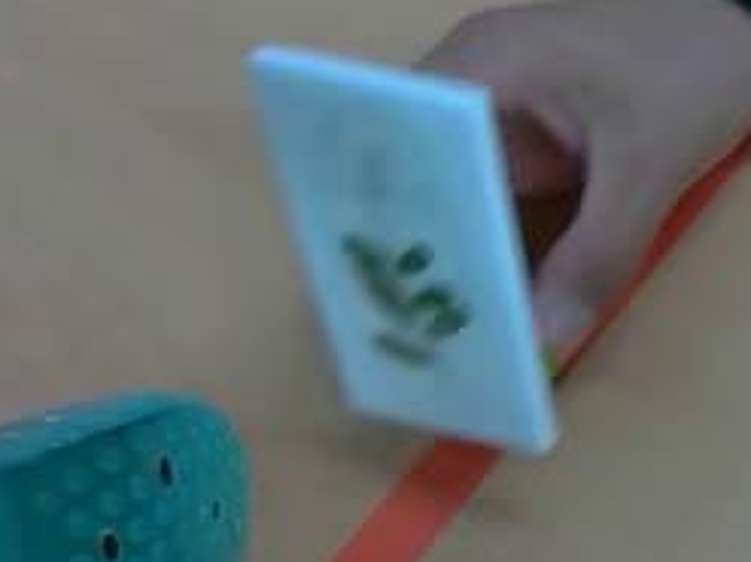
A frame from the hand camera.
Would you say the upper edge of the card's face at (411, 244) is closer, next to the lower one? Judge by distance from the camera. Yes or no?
Yes
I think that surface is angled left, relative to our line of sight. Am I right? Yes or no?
Yes
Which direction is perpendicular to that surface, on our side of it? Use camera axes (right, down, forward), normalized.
x=-0.56, y=0.48, z=-0.67
